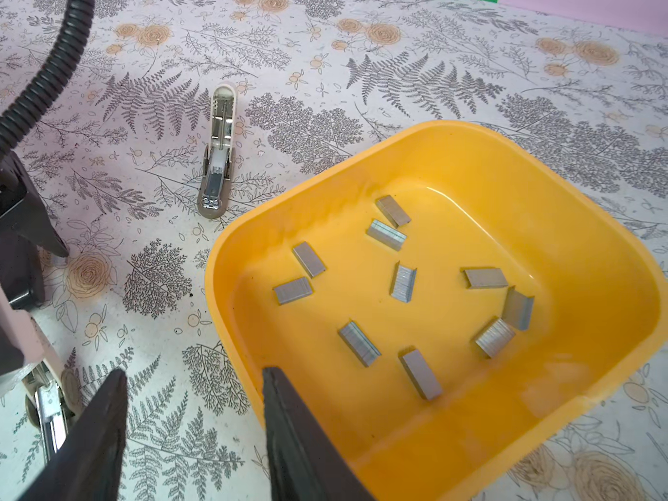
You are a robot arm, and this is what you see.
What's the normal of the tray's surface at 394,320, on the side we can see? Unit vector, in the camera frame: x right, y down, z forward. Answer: [0.25, -0.39, -0.88]
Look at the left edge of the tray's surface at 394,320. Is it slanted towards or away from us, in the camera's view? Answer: towards
